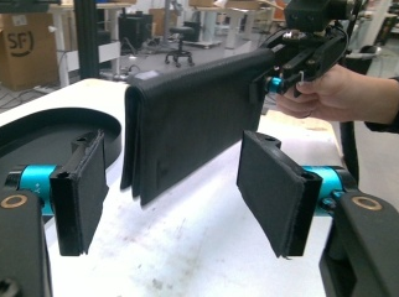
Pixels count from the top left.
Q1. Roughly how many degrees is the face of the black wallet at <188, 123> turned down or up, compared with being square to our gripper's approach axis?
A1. Down by 10 degrees.

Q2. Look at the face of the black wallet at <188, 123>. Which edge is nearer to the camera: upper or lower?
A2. Upper.

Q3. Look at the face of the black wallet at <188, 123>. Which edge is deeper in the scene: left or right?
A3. Right.

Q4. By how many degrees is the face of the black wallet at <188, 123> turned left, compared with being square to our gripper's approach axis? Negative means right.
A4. -44

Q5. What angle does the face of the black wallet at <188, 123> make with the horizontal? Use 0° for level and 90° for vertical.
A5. 86 degrees.

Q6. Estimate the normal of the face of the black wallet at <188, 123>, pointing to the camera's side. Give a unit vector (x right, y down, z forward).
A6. [0.80, 0.33, -0.50]

